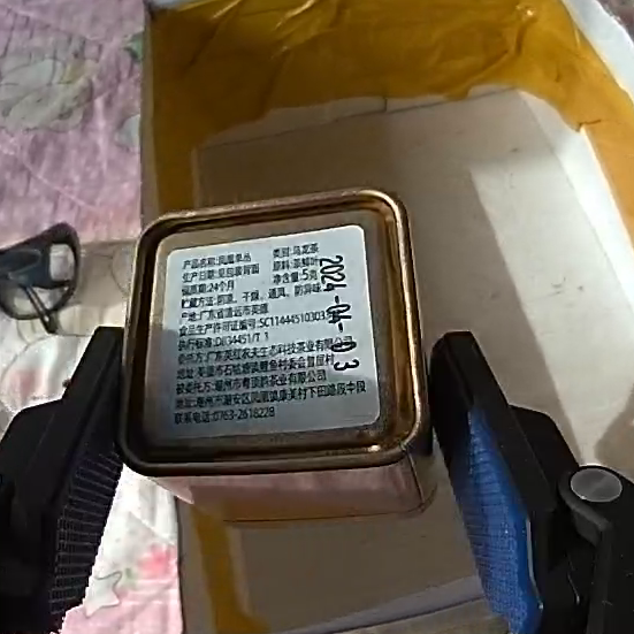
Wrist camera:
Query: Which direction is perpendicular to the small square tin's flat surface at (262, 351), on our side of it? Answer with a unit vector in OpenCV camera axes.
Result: [-0.19, -0.41, -0.89]
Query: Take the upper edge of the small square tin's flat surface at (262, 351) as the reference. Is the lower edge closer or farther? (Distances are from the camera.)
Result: Closer.
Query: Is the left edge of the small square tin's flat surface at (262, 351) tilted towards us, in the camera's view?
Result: No.
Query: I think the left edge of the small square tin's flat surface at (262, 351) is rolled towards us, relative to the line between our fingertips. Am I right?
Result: No.
